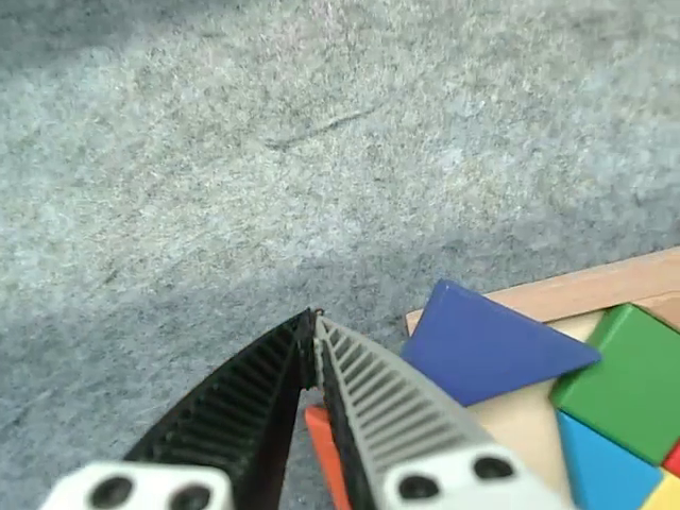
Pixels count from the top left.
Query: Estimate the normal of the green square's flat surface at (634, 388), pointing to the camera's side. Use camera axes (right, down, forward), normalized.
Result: [-0.06, 0.10, -0.99]
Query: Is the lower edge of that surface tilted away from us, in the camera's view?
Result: Yes
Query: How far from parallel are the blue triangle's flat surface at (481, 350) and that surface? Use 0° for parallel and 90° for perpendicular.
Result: 3 degrees
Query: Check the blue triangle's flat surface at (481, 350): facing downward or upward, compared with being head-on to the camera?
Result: Downward
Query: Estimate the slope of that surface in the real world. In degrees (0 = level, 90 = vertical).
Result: 3 degrees
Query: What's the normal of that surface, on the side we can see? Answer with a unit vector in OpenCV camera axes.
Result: [-0.04, 0.15, -0.99]
